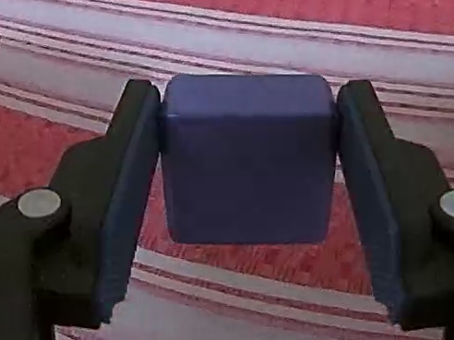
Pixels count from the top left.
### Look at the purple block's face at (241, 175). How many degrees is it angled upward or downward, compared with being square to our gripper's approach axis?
2° downward.

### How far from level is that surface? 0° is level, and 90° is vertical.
81°.

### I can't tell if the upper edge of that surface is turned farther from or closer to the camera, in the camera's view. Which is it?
Closer to the camera.

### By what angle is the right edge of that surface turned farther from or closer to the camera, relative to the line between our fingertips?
0°.

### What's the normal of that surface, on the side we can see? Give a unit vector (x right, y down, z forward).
x=-0.02, y=0.64, z=-0.77

